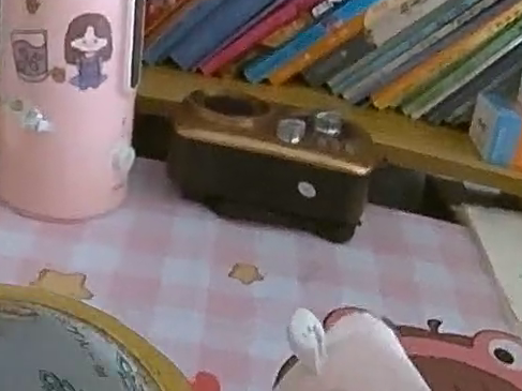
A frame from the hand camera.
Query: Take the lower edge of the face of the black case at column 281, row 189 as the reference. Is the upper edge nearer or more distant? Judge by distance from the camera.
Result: nearer
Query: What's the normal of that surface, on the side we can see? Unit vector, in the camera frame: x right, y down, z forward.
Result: x=-0.06, y=0.35, z=-0.93
